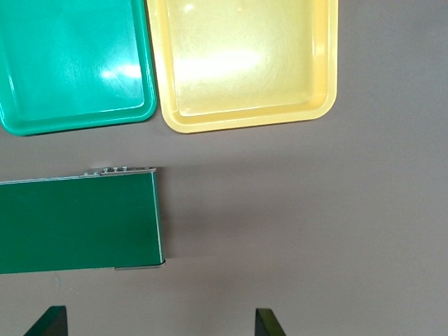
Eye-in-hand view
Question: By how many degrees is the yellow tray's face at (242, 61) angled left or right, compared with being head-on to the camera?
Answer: Right by 8°

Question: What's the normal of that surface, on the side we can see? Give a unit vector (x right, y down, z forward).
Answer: [0.09, 0.19, -0.98]

